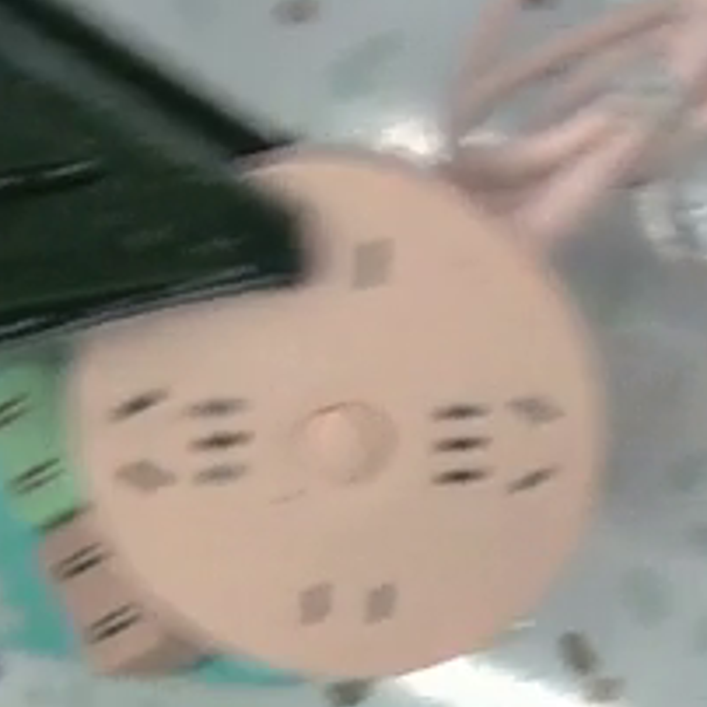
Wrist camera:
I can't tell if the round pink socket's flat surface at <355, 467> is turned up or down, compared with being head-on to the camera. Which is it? Down
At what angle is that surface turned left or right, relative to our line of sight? 2° left
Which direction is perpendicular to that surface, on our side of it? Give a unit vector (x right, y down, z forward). [-0.03, 0.17, -0.98]
